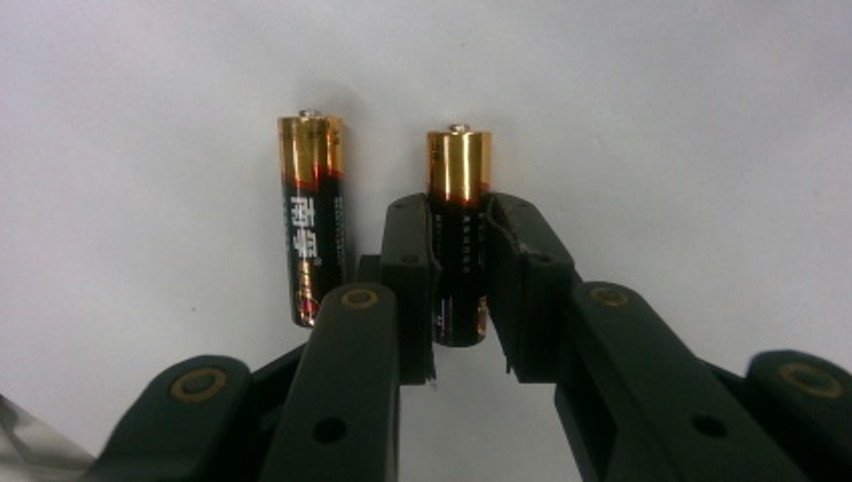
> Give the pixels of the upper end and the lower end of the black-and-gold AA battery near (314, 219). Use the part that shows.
(311, 111) and (317, 325)
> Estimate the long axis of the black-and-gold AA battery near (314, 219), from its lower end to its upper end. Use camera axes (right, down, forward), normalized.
x=0.04, y=-0.97, z=-0.25
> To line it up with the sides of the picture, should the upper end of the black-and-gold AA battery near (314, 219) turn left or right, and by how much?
turn it 2 degrees right
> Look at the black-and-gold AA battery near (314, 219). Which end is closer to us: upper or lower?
the upper end
